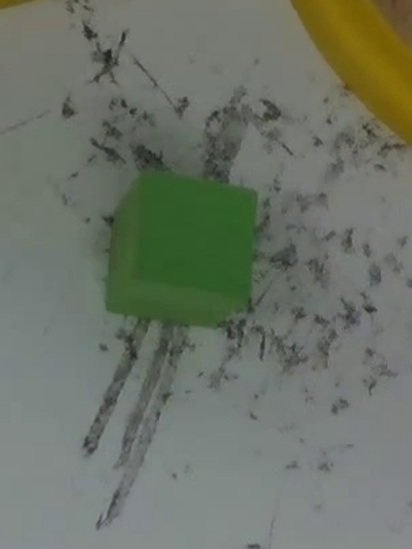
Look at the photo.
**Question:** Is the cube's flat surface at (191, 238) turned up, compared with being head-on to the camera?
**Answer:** Yes

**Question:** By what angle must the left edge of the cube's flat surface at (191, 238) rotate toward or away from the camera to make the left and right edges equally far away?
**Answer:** Turn it 15 degrees away from the camera

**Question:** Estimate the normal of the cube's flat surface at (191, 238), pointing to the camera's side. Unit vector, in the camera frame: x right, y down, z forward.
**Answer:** x=0.25, y=-0.27, z=-0.93

